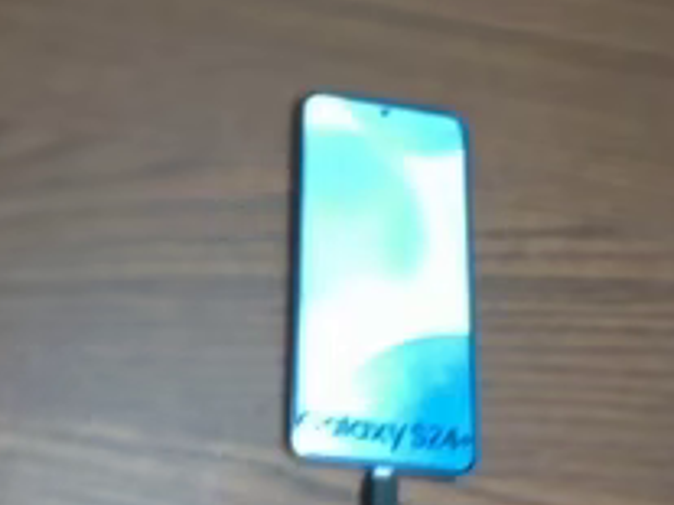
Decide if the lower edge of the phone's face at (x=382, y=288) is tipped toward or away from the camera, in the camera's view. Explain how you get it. Normal (right, down, forward): x=0.35, y=-0.36, z=-0.87
Result: toward the camera
